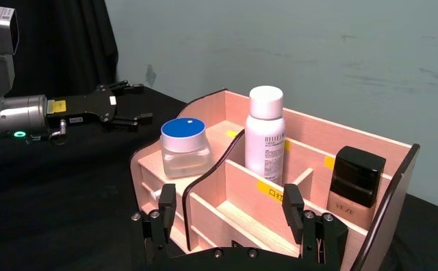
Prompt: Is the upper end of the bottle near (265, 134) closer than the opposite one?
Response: yep

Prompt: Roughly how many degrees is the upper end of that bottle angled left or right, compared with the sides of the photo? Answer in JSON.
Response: {"direction": "right", "degrees": 3}

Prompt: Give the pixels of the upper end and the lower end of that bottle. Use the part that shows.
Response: (268, 86) and (262, 183)

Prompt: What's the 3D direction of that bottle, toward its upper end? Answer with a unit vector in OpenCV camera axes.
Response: x=0.00, y=-0.91, z=-0.41

